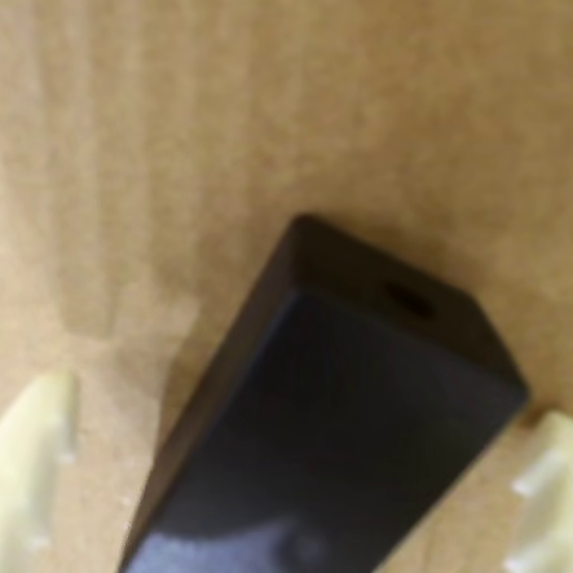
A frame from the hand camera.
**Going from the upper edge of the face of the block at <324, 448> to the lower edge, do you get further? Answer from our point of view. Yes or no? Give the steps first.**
Normal (right, down, forward): x=-0.08, y=0.48, z=-0.87
Result: Yes.

